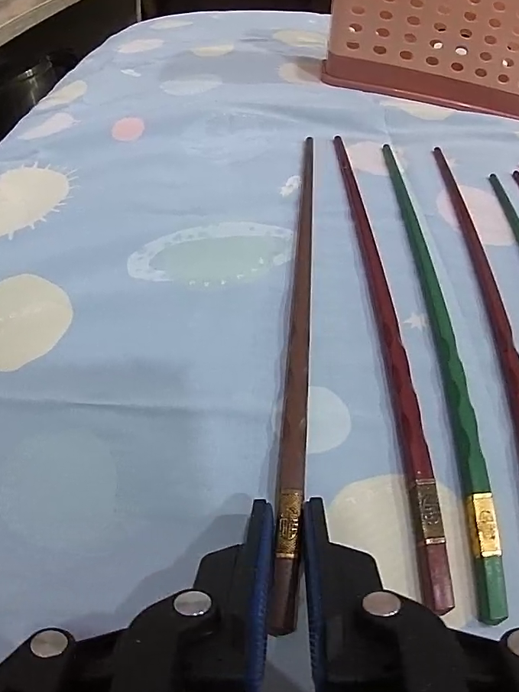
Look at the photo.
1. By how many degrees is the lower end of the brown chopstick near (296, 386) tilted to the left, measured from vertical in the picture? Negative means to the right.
3
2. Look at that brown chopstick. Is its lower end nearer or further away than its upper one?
Nearer.
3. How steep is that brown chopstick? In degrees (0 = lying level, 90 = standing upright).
0 deg.
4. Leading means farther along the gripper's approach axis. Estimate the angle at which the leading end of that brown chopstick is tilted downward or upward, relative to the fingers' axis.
43 deg up.
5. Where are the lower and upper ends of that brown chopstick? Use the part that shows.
(281, 635) and (309, 137)
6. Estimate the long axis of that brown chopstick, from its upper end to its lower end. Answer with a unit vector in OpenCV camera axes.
[-0.09, 0.80, -0.60]
